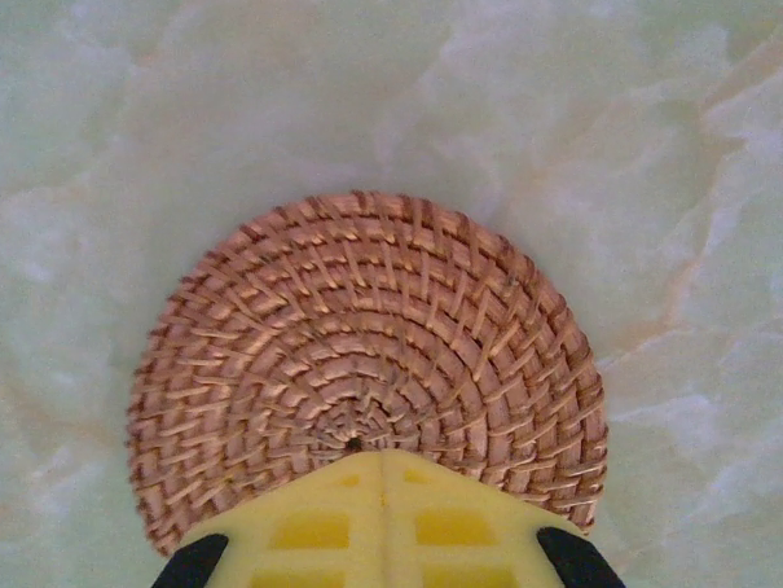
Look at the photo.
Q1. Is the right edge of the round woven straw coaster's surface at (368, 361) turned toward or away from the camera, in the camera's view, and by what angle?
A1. 4 degrees toward

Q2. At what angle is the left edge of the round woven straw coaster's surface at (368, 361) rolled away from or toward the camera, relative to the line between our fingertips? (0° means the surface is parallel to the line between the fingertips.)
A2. 3 degrees away

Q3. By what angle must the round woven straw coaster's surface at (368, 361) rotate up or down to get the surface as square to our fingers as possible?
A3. turn it 23 degrees down

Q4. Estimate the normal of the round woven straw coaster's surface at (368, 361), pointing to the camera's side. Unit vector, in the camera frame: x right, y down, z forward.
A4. x=-0.03, y=0.07, z=-1.00

